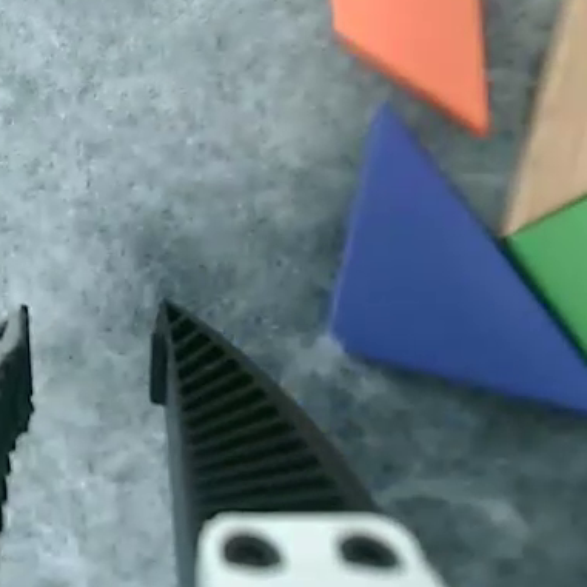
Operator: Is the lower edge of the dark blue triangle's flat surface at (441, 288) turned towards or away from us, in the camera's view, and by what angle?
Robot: towards us by 4°
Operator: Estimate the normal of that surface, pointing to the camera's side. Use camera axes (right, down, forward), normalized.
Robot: x=-0.09, y=-0.06, z=-0.99
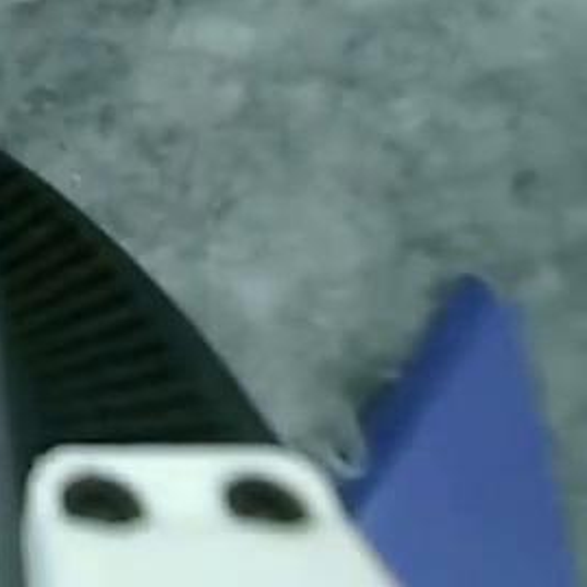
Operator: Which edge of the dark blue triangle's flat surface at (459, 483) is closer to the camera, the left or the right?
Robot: the left edge
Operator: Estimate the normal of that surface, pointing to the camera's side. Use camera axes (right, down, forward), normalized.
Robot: x=0.29, y=0.39, z=-0.87
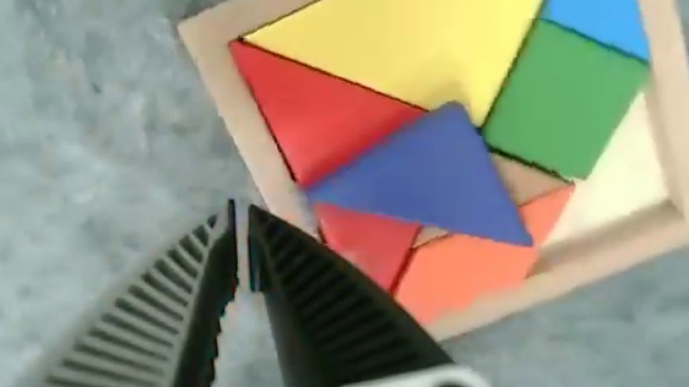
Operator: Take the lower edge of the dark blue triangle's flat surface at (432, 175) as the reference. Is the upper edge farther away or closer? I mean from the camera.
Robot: closer
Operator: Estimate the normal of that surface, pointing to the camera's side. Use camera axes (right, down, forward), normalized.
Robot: x=0.07, y=0.37, z=-0.93
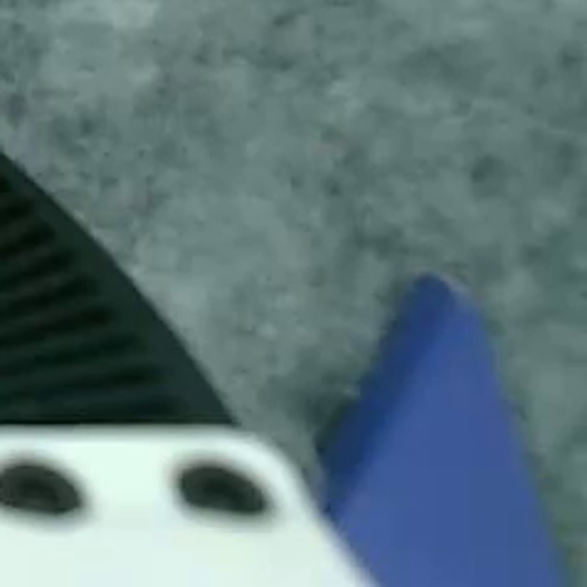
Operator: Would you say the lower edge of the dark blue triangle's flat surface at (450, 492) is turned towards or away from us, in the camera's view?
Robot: away from us
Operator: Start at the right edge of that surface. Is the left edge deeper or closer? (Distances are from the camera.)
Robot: closer
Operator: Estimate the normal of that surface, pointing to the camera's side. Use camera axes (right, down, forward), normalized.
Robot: x=0.28, y=0.33, z=-0.90
